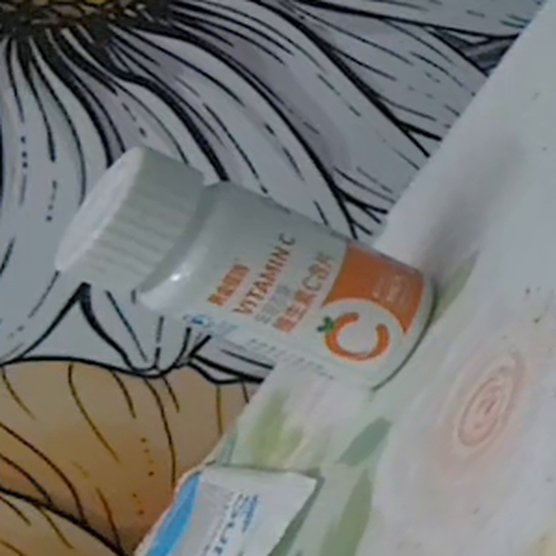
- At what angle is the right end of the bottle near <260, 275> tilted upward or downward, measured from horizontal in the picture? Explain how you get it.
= Ends: right <413, 343>; left <84, 196>
Result: Downward by 24°
